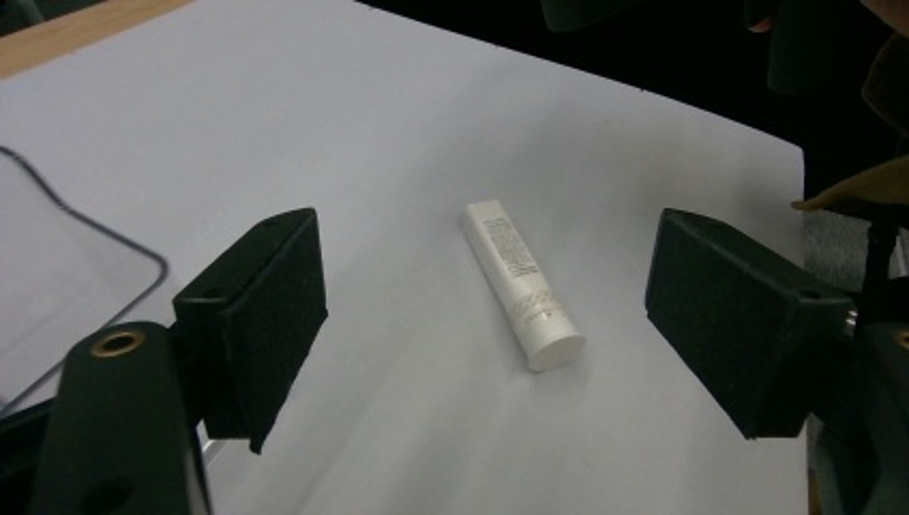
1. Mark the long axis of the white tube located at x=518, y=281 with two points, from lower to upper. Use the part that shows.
x=562, y=364 and x=475, y=201
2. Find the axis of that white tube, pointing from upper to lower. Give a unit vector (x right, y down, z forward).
(0.31, 0.71, -0.63)
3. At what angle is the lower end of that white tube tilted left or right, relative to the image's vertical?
28 degrees right.
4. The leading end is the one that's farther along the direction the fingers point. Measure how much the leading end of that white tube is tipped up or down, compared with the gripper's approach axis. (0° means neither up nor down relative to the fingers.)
31 degrees up.
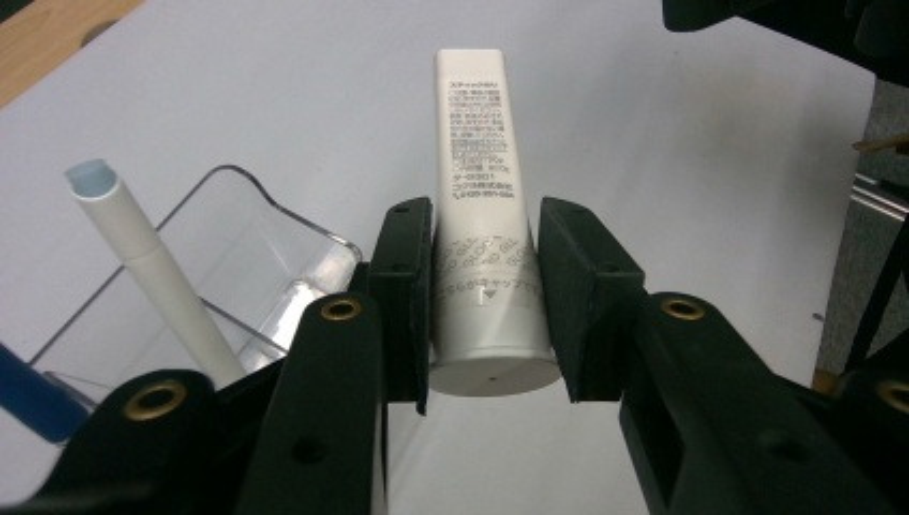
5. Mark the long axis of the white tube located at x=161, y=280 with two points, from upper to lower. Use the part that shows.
x=78, y=165 and x=234, y=381
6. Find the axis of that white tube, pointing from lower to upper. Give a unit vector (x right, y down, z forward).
(-0.16, -0.78, -0.61)
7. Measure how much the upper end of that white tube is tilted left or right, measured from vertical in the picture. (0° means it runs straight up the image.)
36 degrees left.
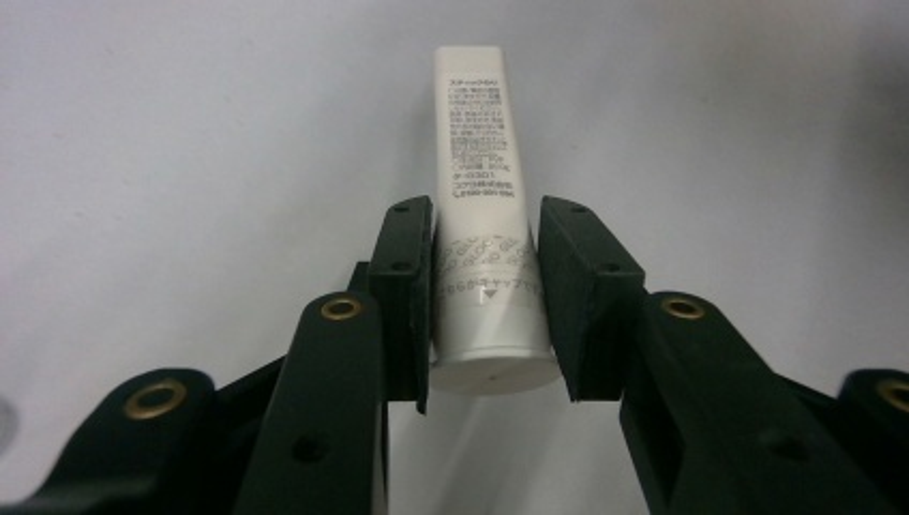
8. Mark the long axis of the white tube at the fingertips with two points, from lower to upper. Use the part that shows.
x=499, y=393 and x=468, y=45
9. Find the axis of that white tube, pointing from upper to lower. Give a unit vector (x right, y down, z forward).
(0.05, 0.89, -0.46)
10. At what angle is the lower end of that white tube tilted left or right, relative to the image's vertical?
5 degrees right.
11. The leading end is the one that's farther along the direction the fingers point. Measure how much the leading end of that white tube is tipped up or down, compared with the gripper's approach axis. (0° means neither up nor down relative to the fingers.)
45 degrees up.
